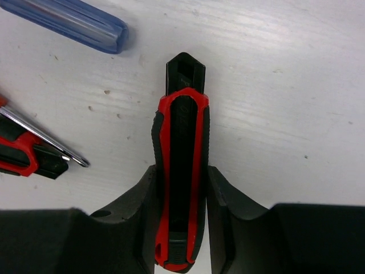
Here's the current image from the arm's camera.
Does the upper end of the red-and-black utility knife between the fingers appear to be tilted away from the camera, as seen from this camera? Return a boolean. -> false
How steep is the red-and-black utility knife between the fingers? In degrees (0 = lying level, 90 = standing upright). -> 7°
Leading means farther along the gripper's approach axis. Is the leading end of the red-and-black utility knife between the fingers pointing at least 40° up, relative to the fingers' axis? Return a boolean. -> true
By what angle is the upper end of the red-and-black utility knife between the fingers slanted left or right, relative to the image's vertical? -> right by 2°
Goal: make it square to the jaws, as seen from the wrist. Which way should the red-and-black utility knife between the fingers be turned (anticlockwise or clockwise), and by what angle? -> turn it anticlockwise by 3°
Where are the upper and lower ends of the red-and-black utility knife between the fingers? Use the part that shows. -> (x=186, y=52) and (x=179, y=272)
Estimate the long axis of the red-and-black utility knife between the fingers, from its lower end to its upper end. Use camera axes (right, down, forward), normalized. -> (0.03, -0.97, -0.25)
